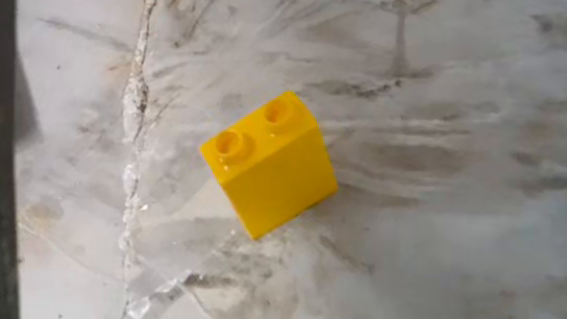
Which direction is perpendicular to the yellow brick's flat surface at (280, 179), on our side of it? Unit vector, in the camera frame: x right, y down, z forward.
[0.44, 0.72, -0.54]
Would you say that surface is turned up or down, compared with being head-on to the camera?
Down
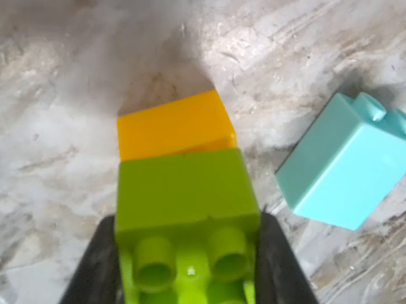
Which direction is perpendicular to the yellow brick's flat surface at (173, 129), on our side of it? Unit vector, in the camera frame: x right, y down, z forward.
[-0.15, -0.66, -0.74]
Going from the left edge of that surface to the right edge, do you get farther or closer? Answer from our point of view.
Closer
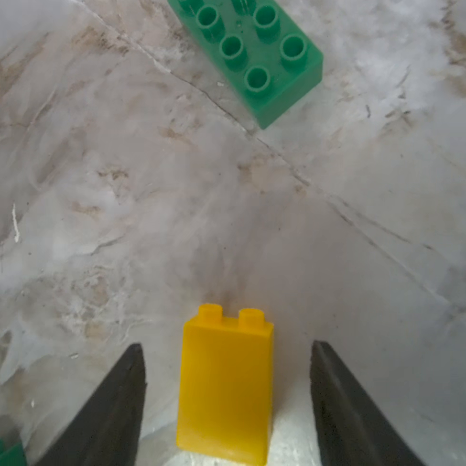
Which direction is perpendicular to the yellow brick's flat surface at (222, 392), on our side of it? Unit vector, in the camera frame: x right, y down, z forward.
[-0.22, 0.00, -0.97]
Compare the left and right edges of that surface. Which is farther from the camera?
Left
